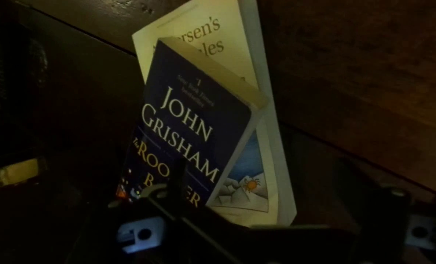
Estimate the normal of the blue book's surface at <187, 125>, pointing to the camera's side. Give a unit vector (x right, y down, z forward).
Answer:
[-0.56, 0.22, -0.80]
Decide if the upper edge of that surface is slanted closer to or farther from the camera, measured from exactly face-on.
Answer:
Closer to the camera
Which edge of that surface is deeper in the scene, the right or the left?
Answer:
The left edge
